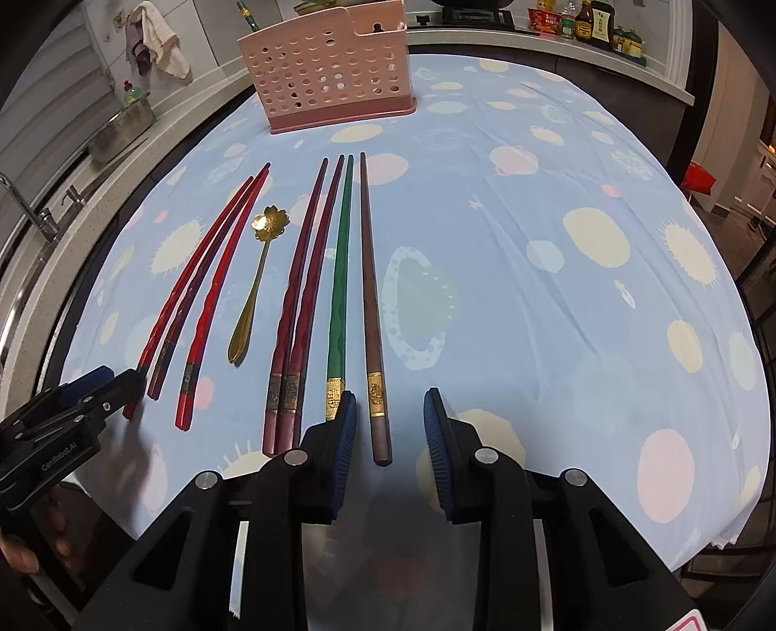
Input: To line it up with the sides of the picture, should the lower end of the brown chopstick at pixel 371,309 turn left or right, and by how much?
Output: Turn it left by 4°.
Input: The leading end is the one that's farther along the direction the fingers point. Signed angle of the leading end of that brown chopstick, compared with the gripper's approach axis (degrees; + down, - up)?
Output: -45
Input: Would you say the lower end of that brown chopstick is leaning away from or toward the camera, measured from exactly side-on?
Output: Toward the camera.
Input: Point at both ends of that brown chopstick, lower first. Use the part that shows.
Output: 382,466 and 363,153
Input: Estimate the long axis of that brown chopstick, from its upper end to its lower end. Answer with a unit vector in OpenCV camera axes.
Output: x=0.08, y=0.84, z=-0.53
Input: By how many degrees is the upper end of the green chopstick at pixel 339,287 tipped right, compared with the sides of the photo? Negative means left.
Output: 3
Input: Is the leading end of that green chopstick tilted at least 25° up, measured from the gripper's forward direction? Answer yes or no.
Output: Yes.
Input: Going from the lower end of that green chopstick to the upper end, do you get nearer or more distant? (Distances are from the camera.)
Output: More distant.
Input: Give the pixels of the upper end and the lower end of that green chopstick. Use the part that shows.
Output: 351,155 and 335,419
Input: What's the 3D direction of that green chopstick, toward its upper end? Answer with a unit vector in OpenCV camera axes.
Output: x=-0.04, y=-0.85, z=0.52
